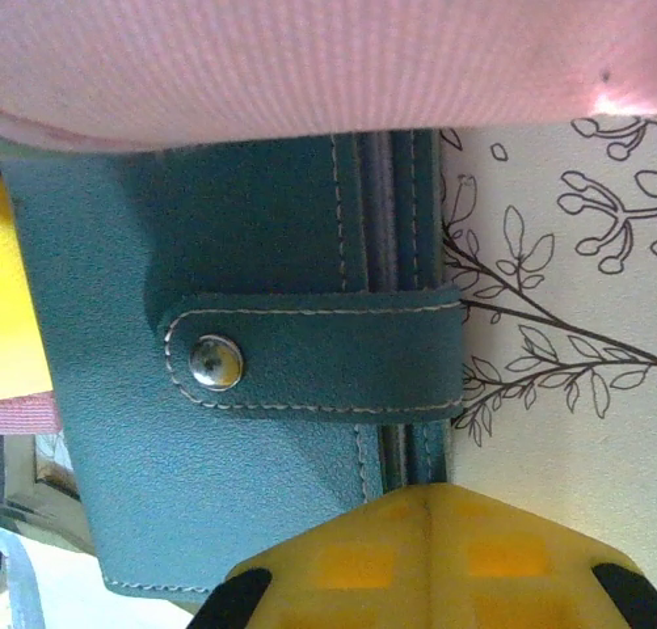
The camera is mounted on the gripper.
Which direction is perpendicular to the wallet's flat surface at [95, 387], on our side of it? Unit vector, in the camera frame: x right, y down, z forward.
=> (-0.36, 0.28, -0.89)
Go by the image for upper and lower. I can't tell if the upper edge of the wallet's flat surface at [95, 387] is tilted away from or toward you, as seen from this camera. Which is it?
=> Toward.
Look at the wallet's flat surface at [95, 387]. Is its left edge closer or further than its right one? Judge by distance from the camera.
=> Further.
